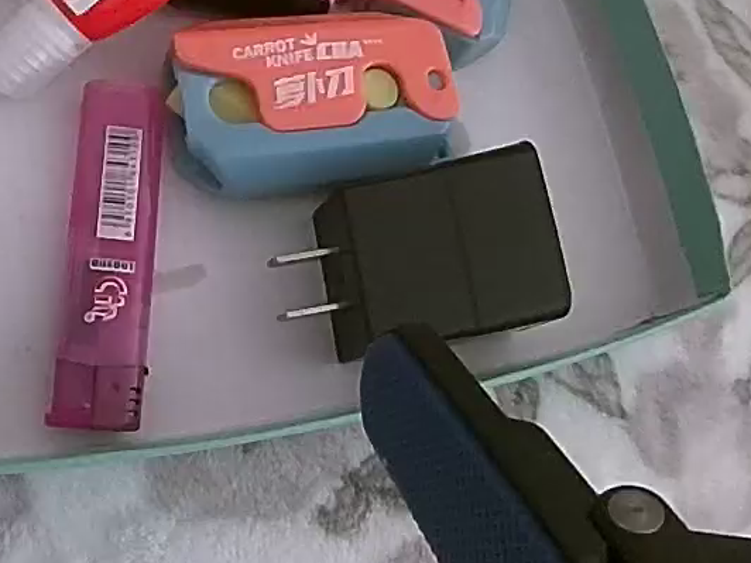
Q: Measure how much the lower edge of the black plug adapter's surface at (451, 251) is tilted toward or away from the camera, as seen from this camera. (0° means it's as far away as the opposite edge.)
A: Toward the camera by 12°.
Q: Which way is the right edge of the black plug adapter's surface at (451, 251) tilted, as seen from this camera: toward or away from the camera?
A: Away from the camera.
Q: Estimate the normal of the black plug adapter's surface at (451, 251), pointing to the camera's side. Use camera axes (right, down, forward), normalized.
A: (0.27, -0.16, -0.95)
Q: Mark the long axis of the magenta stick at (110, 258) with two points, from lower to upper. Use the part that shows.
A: (97, 434) and (119, 81)
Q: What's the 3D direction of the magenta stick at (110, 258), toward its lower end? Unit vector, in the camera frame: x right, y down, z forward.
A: (0.03, 0.98, -0.18)
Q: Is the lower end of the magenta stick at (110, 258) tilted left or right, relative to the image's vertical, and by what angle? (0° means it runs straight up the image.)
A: Left by 4°.
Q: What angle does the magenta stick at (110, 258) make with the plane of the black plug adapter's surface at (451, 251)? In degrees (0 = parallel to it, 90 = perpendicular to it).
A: 1°.
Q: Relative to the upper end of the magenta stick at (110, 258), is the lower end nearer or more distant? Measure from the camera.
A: Nearer.
